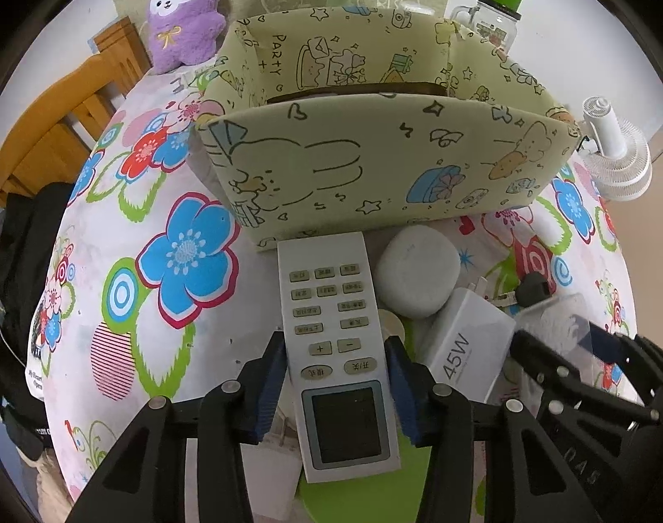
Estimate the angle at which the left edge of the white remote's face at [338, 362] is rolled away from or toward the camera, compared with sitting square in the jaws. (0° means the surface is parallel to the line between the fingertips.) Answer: 1 deg away
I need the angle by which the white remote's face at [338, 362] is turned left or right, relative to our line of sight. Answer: 0 deg
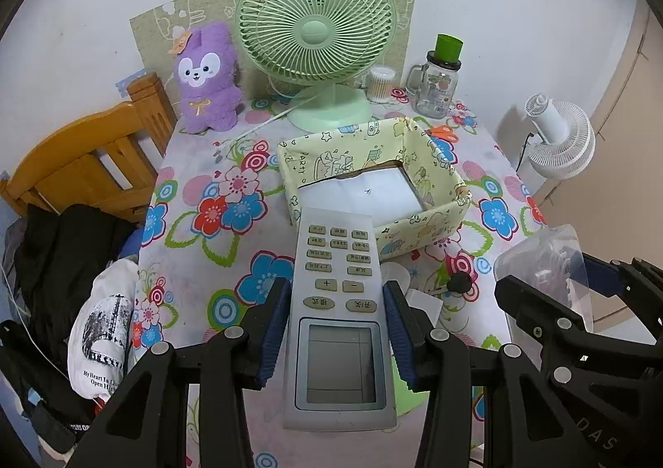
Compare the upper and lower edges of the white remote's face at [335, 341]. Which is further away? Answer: Upper
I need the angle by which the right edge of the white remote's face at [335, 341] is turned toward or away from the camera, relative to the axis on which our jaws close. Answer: 10 deg away
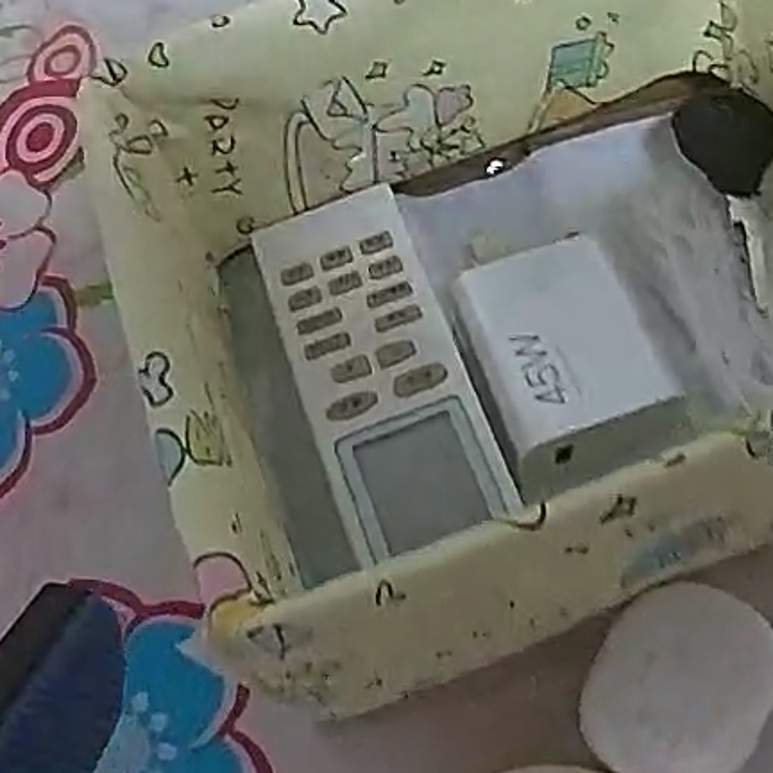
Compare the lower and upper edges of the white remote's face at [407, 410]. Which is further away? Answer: Upper
